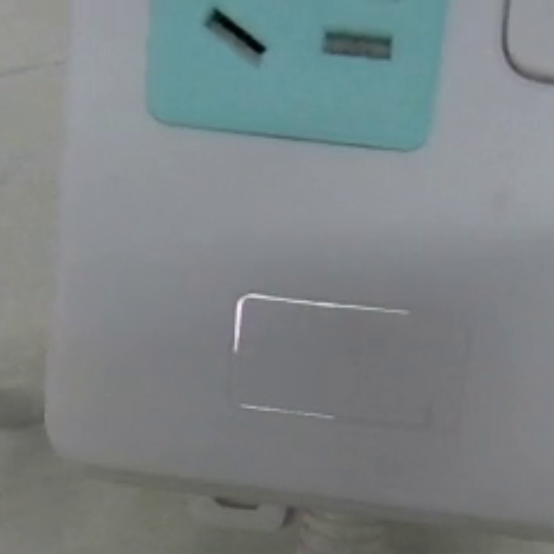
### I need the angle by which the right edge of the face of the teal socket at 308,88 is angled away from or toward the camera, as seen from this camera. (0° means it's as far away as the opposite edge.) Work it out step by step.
Normal (right, down, forward): x=-0.16, y=-0.13, z=-0.98
Result: 7 deg toward the camera

